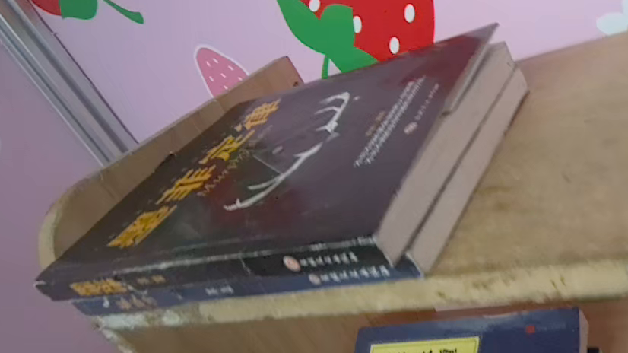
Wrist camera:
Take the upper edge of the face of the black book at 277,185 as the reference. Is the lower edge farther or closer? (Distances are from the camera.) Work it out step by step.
Normal (right, down, forward): (-0.56, -0.74, -0.38)
Result: closer
